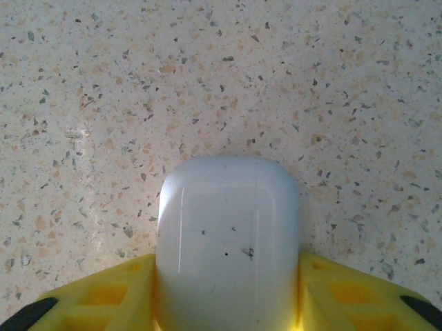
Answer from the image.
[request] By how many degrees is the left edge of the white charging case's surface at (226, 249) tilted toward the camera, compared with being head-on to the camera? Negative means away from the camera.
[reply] -2
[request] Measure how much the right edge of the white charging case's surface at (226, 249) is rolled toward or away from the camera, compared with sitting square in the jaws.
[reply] 2° toward
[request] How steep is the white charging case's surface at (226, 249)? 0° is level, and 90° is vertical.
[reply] 2°
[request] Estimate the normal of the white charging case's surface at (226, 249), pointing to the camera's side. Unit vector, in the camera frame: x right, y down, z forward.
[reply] x=-0.05, y=-0.18, z=-0.98
